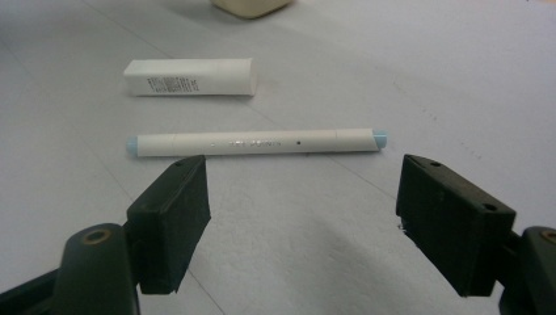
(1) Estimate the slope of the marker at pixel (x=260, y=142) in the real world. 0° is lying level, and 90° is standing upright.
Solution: 0 degrees
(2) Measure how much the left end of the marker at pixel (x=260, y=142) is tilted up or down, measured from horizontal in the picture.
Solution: down by 1 degree
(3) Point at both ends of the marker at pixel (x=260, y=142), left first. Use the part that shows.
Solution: (x=127, y=145) and (x=386, y=140)
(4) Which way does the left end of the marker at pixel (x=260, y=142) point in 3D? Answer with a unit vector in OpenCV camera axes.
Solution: x=-1.00, y=0.02, z=0.02
